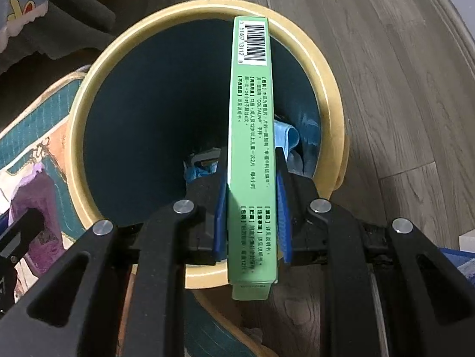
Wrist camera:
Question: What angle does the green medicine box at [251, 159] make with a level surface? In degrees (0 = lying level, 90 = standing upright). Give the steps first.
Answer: Ends: lower [252, 300]; upper [251, 16]
Axis, upper to lower (right, down, forward): (-0.02, 0.98, -0.20)
Up: (-0.23, -0.12, -0.97)
Result: 5 degrees.

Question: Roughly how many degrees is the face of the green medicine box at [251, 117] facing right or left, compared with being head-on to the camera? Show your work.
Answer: Normal (right, down, forward): (0.04, -0.22, -0.98)
Result: 6 degrees right.

